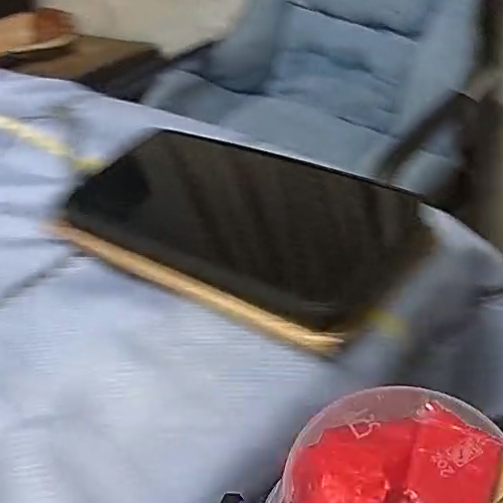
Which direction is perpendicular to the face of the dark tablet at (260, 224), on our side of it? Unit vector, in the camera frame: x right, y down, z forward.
x=-0.18, y=-0.75, z=-0.64
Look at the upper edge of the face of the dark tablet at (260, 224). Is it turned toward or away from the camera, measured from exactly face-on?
away from the camera
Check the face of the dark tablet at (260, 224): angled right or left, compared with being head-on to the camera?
left
